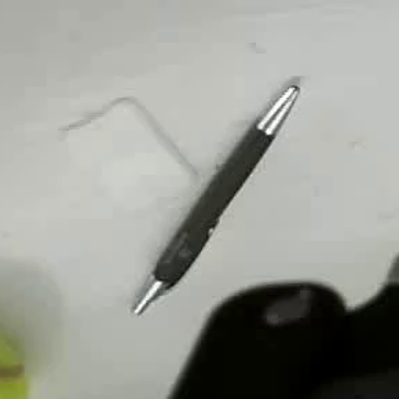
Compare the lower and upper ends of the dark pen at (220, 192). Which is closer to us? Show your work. Ends: upper (297, 79); lower (137, 315)
Axis, lower to upper (right, down, forward): [0.47, -0.77, -0.43]
Result: Upper
